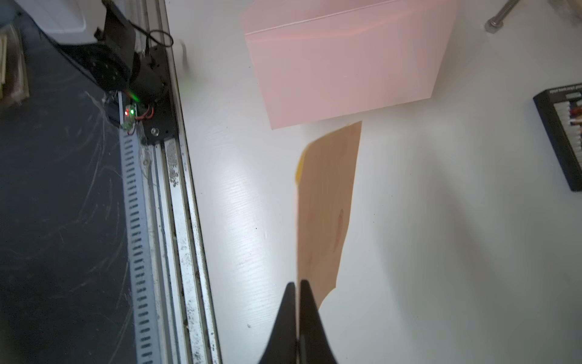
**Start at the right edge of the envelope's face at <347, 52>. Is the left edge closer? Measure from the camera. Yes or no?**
yes

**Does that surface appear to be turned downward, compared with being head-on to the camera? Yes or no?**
yes

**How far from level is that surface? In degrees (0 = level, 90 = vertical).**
62°

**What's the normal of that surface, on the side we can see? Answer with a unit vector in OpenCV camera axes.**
x=0.09, y=0.75, z=-0.66

